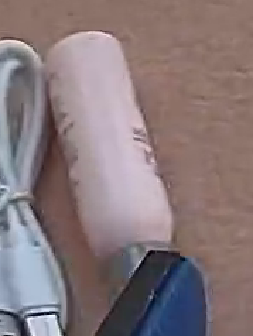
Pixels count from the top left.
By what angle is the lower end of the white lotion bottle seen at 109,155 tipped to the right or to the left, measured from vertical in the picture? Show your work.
Ends: lower 146,275; upper 76,34
Result: to the right by 16°

